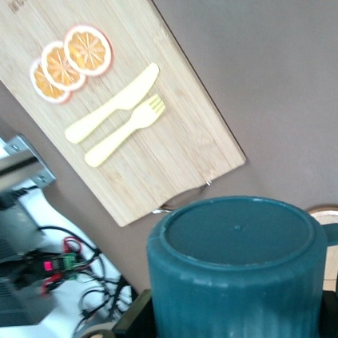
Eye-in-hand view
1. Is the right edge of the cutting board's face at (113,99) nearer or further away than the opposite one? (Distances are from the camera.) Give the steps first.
Normal (right, down, forward): x=-0.36, y=0.36, z=-0.86
Result: nearer
